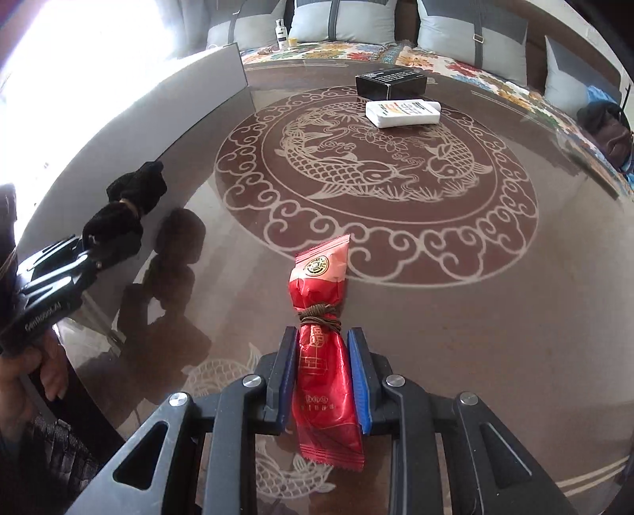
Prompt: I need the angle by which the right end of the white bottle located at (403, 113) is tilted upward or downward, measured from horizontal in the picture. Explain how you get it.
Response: Ends: right (440, 112); left (365, 116)
Result: 3° up

